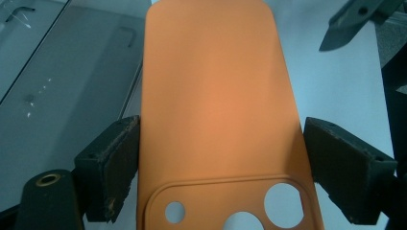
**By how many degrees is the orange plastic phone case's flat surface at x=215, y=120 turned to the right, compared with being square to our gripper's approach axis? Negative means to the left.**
2

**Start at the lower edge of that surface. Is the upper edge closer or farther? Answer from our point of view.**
Farther

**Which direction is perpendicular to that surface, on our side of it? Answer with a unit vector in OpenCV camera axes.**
(0.02, -0.36, -0.93)

